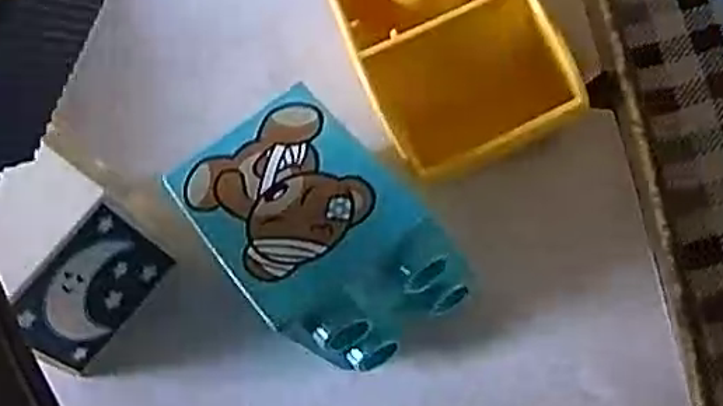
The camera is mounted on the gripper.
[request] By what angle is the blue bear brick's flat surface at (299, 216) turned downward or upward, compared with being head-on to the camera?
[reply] 24° up
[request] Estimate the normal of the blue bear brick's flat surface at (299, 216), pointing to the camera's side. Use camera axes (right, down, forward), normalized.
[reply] x=-0.31, y=-0.38, z=-0.87
